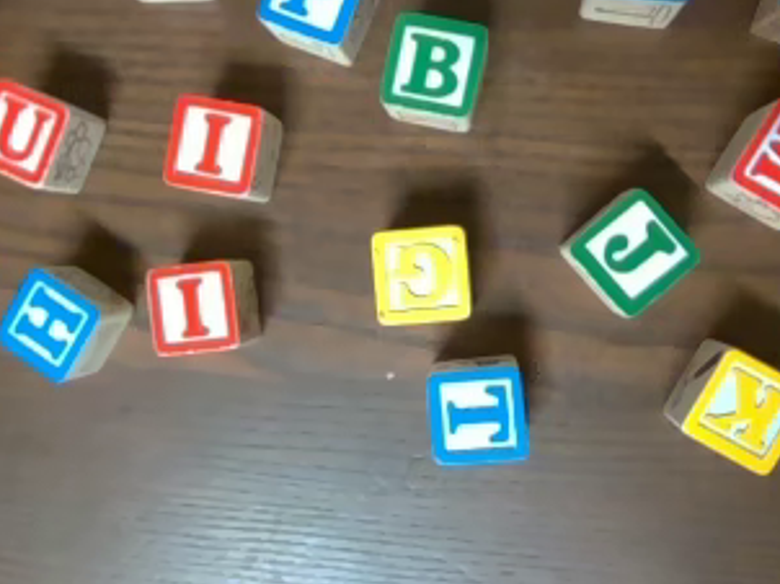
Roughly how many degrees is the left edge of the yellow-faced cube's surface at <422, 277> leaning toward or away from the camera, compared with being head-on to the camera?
Away by 4 degrees

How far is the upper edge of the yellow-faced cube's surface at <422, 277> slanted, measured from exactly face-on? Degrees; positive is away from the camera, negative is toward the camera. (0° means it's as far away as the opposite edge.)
-2

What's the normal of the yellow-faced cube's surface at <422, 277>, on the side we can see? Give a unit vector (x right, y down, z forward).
[-0.11, 0.05, -0.99]

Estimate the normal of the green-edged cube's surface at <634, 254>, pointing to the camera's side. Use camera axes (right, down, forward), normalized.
[-0.13, 0.05, -0.99]

